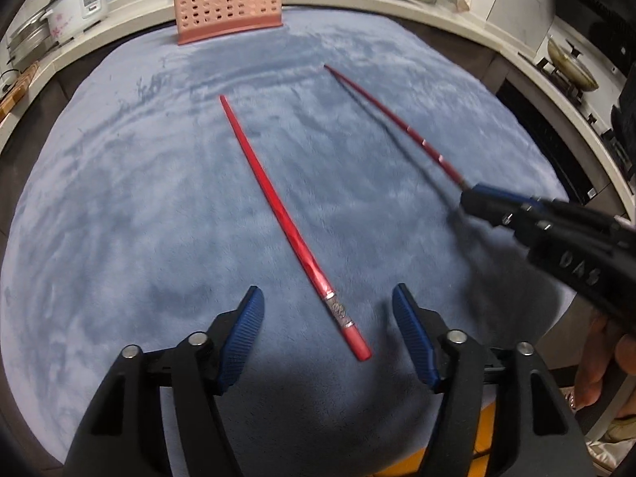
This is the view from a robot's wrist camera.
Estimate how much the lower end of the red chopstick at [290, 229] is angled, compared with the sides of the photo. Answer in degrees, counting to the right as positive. 29
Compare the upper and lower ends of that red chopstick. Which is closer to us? Lower.
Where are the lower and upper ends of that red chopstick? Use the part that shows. [367, 359] and [221, 95]
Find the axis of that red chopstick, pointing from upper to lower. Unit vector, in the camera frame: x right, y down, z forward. [0.49, 0.81, -0.33]
